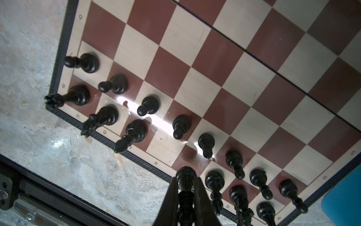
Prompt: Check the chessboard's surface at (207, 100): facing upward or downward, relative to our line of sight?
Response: Down

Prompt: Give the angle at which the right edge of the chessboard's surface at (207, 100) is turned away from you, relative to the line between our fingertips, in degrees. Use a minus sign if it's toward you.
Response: -6

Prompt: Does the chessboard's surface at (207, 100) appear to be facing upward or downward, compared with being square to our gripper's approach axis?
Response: Up

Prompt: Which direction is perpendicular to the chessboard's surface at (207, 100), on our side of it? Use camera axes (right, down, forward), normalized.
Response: [-0.13, 0.29, -0.95]

